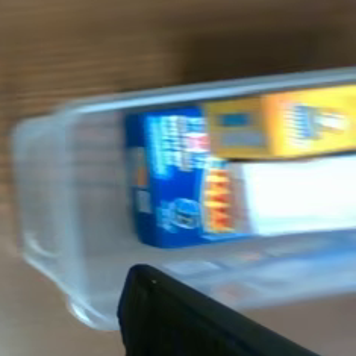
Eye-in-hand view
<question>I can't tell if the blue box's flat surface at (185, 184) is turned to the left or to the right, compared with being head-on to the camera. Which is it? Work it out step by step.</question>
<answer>Normal (right, down, forward): (0.52, 0.03, -0.86)
Result: to the right</answer>
